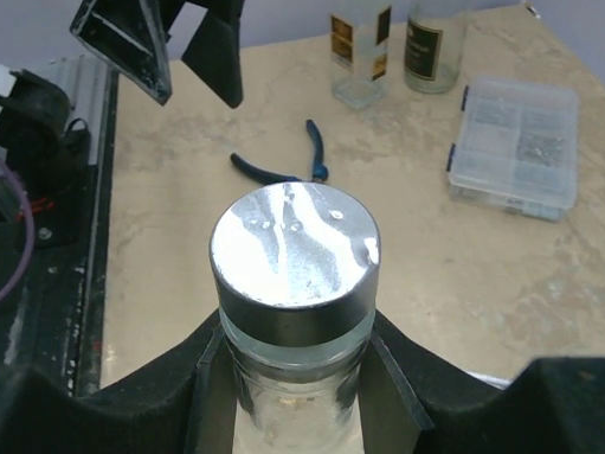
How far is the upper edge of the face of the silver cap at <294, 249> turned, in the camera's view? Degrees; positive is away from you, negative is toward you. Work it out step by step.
Normal (right, down, forward): x=-0.03, y=-0.69, z=-0.73
Result: 41

